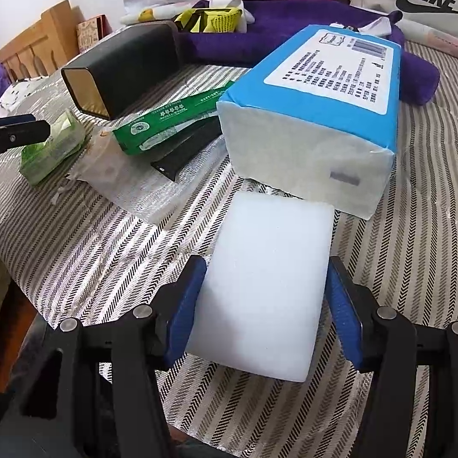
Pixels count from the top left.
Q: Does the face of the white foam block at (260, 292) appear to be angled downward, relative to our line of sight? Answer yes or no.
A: No.
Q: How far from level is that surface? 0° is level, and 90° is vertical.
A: 9°.
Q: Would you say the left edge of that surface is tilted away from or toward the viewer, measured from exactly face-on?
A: Away.
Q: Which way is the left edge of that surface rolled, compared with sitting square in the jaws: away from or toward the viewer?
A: Away.
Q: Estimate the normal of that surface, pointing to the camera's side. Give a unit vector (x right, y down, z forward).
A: (-0.30, -0.43, -0.85)
